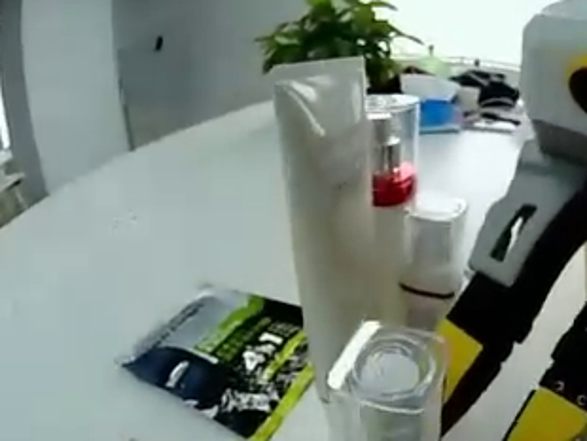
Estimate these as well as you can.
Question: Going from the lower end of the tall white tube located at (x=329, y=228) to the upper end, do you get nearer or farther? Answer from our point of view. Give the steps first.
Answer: Ends: upper (x=325, y=60); lower (x=341, y=398)
Axis, lower to upper (right, down, forward): x=-0.10, y=-0.93, z=-0.36
Result: nearer

